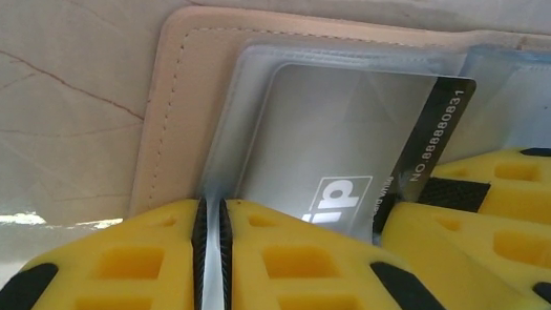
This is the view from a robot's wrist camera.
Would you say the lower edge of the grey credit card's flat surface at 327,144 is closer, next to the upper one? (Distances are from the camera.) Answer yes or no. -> no
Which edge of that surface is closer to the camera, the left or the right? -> left
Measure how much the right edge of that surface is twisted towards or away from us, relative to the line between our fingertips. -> 17° away
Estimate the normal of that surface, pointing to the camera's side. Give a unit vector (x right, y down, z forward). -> [0.41, 0.58, -0.70]
